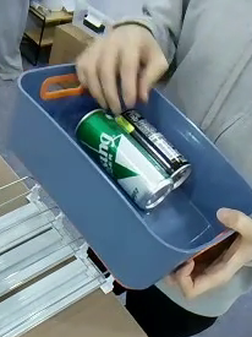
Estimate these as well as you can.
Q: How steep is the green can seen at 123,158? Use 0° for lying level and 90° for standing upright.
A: 1 degree
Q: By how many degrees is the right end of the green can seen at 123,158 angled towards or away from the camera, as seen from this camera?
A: towards by 21 degrees
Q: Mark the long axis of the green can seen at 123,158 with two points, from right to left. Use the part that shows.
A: 163,199 and 82,118
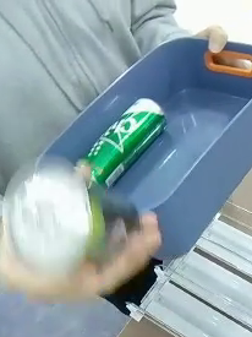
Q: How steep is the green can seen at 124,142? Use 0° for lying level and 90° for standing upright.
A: 6 degrees
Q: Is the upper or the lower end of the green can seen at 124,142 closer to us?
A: lower
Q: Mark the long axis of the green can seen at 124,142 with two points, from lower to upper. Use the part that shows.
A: 92,180 and 158,105
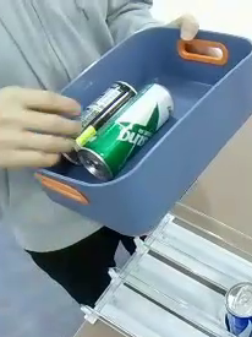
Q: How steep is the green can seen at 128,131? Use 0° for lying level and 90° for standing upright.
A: 3 degrees
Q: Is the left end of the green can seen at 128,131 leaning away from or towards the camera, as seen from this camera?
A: towards
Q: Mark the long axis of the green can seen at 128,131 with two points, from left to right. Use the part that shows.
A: 89,171 and 169,92
